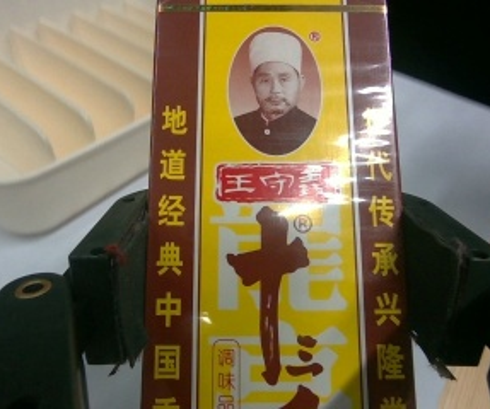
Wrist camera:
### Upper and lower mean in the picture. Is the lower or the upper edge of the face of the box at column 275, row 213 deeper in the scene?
upper

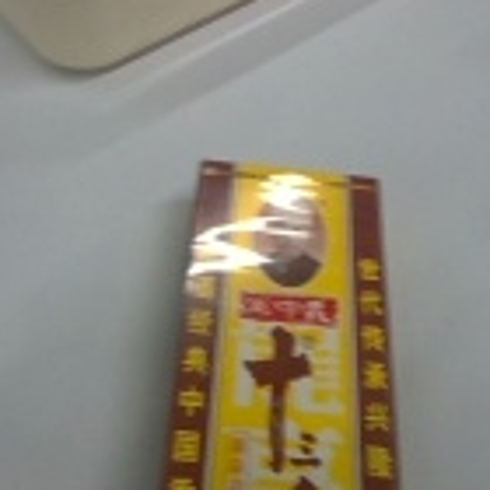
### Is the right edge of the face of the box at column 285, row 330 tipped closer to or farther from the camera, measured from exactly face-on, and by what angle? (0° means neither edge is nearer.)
10 degrees farther

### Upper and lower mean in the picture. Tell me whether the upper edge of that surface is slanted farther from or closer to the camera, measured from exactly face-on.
farther

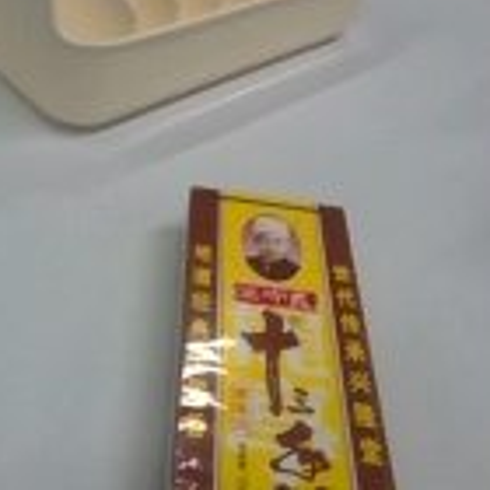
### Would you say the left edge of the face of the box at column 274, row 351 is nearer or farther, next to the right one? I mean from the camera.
nearer

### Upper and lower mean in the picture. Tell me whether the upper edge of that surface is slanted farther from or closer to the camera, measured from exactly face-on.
farther

